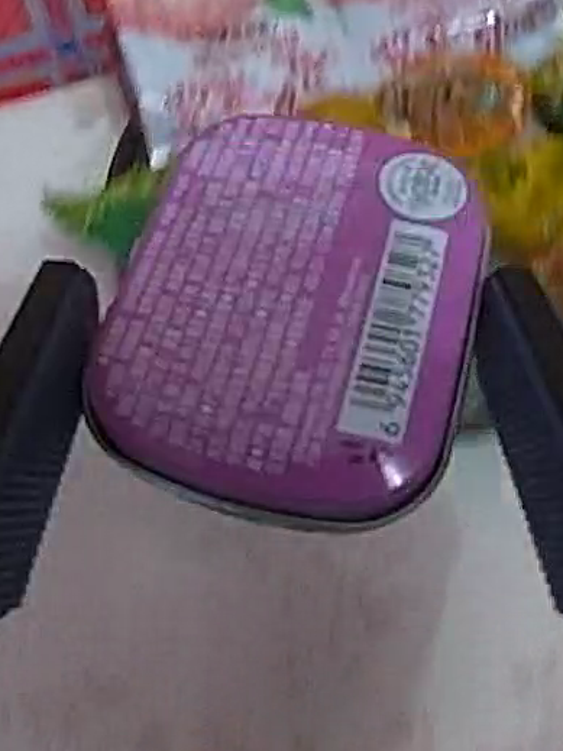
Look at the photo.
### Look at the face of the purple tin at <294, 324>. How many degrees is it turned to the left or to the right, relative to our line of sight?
0 degrees

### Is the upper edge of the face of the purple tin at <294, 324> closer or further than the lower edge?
further

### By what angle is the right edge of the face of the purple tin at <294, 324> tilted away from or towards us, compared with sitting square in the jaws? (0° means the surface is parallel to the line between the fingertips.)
towards us by 2 degrees

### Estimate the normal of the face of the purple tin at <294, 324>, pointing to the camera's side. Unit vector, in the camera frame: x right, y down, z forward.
(-0.01, -0.39, -0.92)

